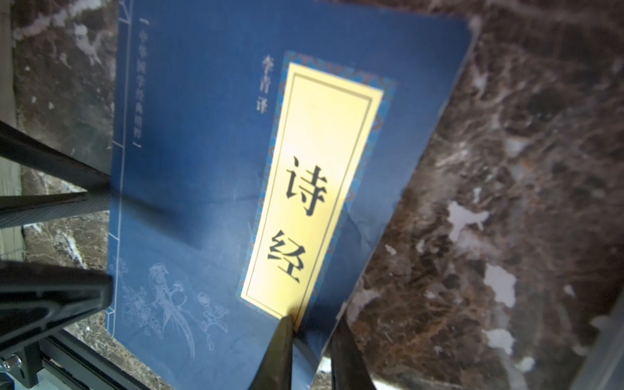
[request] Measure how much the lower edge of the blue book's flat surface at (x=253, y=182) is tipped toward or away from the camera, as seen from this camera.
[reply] away from the camera by 10°
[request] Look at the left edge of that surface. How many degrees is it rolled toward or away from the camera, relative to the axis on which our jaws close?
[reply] away from the camera by 19°
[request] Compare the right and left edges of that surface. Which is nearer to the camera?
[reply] the right edge
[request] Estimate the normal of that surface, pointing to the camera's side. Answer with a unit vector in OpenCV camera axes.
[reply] [-0.30, 0.18, -0.94]
